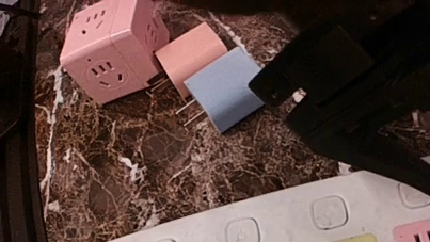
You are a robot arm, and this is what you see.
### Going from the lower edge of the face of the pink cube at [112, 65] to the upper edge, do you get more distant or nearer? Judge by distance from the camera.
Nearer

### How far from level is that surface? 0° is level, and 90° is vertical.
89°

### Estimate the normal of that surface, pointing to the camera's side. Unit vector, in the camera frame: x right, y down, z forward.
x=0.06, y=0.79, z=-0.61

